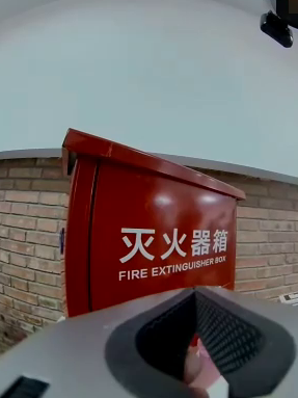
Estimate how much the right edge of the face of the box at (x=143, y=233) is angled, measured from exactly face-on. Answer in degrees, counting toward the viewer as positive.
-26

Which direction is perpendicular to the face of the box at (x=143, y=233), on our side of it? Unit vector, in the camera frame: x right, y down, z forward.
[0.47, -0.10, -0.88]

